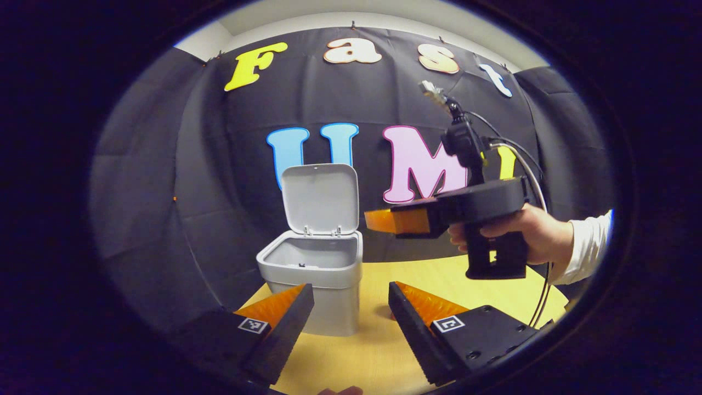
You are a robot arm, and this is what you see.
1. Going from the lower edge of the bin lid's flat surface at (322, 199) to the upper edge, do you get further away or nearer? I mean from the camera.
nearer
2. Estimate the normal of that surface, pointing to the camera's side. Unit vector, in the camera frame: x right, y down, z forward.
(-0.02, 0.32, -0.95)
